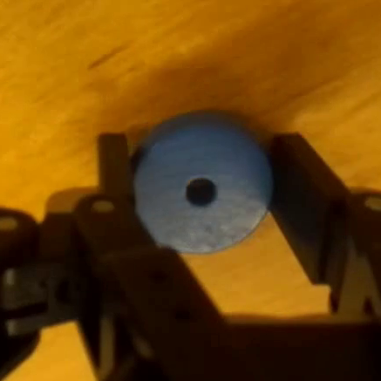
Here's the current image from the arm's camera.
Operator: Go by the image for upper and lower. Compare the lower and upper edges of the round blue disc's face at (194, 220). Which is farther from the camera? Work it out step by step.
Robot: Normal (right, down, forward): x=0.06, y=0.39, z=-0.92
Result: lower
